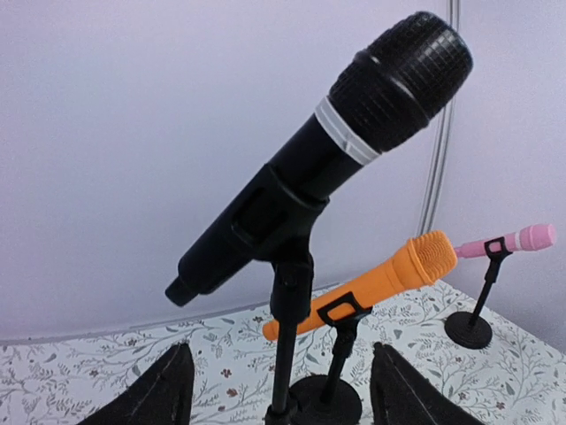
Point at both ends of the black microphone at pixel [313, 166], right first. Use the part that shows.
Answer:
[455, 32] and [172, 302]
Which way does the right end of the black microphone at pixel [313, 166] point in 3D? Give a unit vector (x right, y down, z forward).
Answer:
[0.65, -0.60, -0.47]
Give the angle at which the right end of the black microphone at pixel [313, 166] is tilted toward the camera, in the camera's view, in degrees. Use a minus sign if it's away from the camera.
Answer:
29
